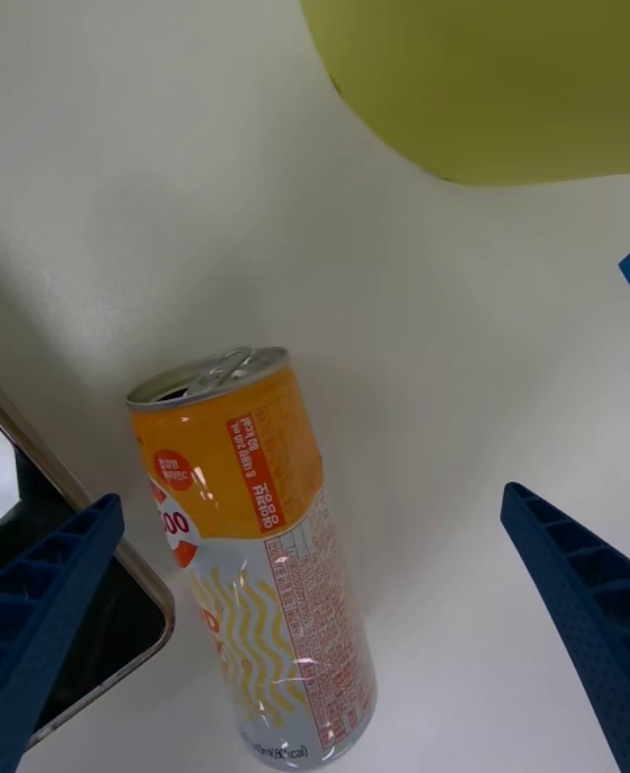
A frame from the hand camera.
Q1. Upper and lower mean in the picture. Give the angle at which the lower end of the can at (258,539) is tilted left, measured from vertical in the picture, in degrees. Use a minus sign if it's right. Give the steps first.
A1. Ends: lower (326,762); upper (202,358)
Result: -17

